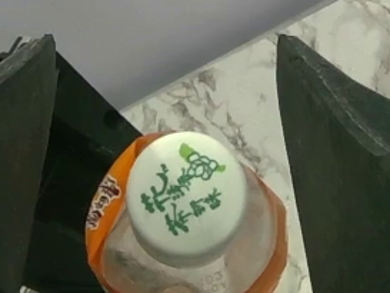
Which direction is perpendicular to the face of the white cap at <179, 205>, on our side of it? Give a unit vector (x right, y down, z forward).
x=-0.10, y=-0.06, z=-0.99
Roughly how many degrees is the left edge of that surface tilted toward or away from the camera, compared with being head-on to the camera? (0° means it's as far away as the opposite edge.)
7° away
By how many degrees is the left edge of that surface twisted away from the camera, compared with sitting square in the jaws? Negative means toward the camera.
5
